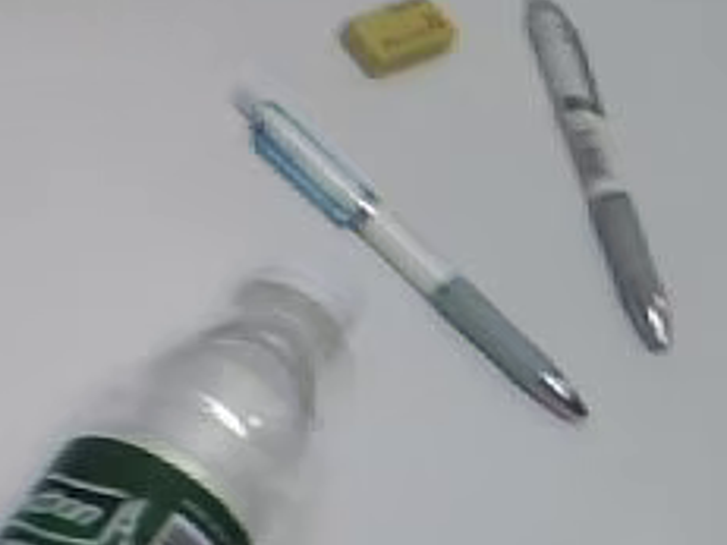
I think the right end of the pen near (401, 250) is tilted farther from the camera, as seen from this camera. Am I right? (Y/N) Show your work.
Ends: right (582, 415); left (234, 99)
Axis, left to right (right, down, forward): [0.69, 0.70, -0.17]
Result: N

